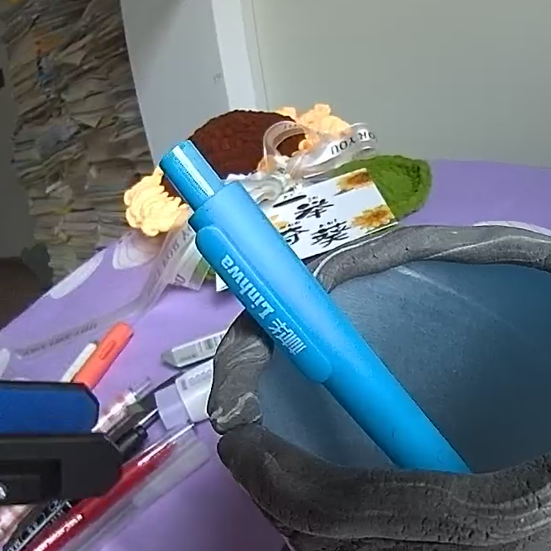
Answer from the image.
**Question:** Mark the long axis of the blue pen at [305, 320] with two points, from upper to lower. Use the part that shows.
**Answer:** [166, 152] and [452, 485]

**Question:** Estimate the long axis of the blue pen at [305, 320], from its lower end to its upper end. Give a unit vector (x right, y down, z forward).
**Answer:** (-0.65, -0.76, -0.05)

